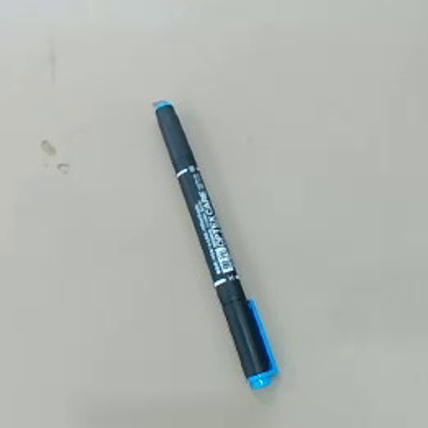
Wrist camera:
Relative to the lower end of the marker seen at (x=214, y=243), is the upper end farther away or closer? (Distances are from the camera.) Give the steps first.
Ends: upper (x=160, y=101); lower (x=265, y=386)
Axis, lower to upper (right, down, forward): (-0.33, -0.89, 0.31)
Result: farther away
